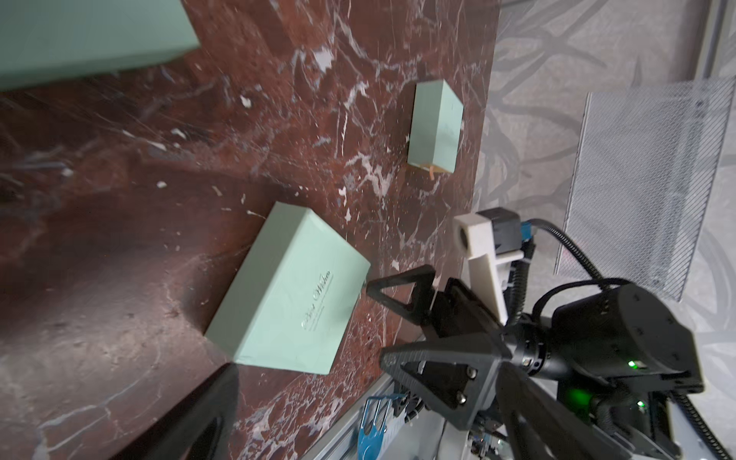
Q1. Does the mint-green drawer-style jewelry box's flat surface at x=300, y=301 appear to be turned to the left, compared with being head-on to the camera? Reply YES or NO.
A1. NO

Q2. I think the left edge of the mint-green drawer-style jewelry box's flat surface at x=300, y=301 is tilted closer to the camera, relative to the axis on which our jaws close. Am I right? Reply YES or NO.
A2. YES

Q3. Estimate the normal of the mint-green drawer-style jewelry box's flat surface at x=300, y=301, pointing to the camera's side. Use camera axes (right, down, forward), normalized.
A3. x=0.82, y=0.16, z=-0.55

